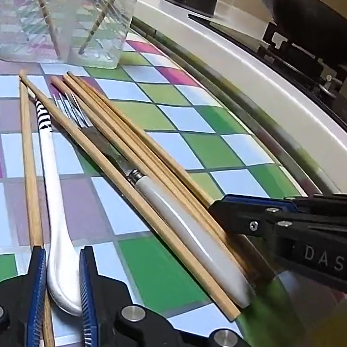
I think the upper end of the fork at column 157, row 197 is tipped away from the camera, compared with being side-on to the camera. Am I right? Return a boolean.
True
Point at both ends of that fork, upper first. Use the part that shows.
column 55, row 97 and column 252, row 302
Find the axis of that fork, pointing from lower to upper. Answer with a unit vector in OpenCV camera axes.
[-0.67, -0.61, 0.42]
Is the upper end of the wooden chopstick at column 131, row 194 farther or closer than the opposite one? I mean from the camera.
Farther.
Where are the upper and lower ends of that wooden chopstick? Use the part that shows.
column 19, row 75 and column 236, row 317
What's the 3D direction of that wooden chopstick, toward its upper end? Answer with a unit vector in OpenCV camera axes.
[-0.68, -0.65, 0.35]
